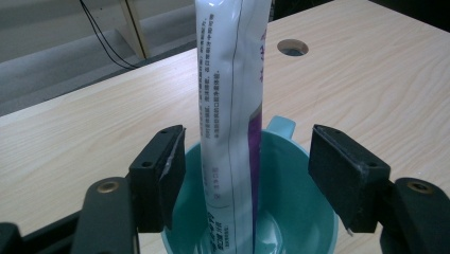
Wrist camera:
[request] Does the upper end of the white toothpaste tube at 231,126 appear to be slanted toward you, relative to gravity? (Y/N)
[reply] N
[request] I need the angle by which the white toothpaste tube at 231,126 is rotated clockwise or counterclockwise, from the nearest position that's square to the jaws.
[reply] 1 degree CCW
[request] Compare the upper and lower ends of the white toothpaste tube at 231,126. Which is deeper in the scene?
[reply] lower
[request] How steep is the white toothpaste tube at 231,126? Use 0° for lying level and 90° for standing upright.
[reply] 59 degrees
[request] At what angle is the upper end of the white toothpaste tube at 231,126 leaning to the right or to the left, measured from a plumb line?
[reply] 1 degree left
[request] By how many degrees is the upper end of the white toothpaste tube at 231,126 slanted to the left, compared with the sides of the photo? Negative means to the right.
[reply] 1
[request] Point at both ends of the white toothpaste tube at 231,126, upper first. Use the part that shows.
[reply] 229,0 and 232,253
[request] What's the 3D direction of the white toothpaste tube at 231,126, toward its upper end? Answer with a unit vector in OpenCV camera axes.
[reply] (-0.02, -0.94, -0.34)
